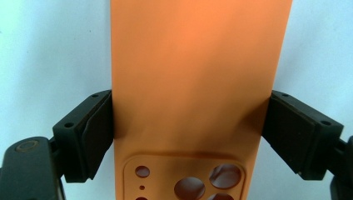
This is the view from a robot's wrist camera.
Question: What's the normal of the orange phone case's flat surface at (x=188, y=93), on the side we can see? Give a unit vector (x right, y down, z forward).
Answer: [0.02, 0.26, -0.97]

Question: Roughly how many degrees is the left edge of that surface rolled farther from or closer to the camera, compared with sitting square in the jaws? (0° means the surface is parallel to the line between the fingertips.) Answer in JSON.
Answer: {"direction": "closer", "degrees": 1}

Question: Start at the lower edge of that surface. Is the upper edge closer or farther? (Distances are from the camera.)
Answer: closer

